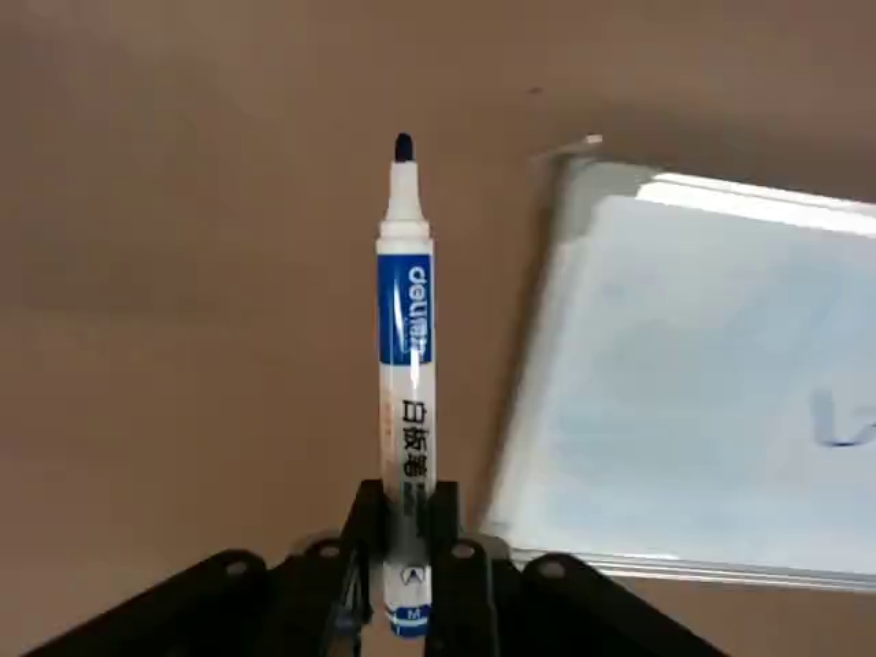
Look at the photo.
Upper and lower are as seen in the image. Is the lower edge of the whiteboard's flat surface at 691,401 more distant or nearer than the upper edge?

more distant

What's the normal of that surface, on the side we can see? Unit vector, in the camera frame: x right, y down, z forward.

x=0.06, y=0.41, z=-0.91

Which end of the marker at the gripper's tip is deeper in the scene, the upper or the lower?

lower

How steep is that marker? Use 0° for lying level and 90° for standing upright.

17°

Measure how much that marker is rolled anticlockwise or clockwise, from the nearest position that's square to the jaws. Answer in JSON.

{"direction": "none", "degrees": 0}

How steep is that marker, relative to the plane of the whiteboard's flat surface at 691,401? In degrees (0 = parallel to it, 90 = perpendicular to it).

18°

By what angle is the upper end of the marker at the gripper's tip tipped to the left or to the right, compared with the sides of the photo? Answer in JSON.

{"direction": "none", "degrees": 0}

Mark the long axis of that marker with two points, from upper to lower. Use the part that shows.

405,133 and 409,637

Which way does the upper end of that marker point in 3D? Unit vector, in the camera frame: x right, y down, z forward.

x=0.00, y=-0.99, z=-0.10

